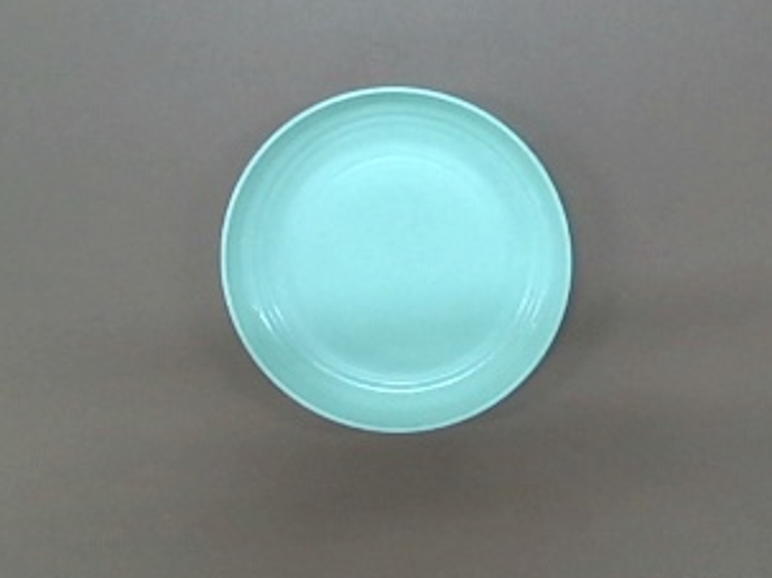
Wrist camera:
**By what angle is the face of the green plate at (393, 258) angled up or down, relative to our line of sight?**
Down by 9 deg.

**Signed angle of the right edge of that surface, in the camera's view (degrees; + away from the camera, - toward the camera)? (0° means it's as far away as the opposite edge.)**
-3

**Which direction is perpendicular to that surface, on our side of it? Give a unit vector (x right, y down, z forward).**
[-0.06, 0.18, -0.98]

